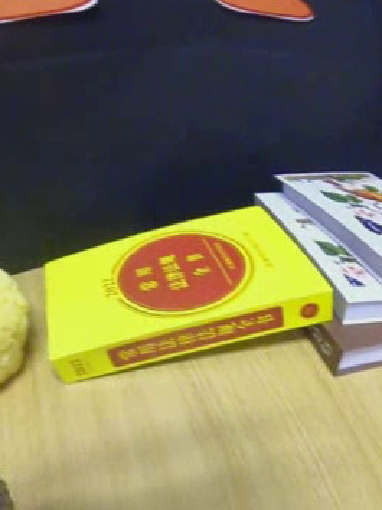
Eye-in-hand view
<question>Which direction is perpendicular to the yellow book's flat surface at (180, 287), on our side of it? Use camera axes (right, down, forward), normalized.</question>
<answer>(-0.19, -0.80, -0.57)</answer>
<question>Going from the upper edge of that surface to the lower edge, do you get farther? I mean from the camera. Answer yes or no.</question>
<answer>no</answer>
